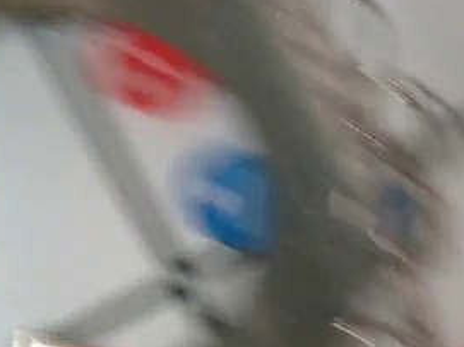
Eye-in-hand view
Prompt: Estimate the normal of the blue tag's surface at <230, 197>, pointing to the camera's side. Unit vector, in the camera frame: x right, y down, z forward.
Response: x=-0.07, y=-0.30, z=-0.95

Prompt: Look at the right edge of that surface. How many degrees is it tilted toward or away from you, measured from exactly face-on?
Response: Toward me by 4 degrees.

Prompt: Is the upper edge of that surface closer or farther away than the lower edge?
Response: Farther away.

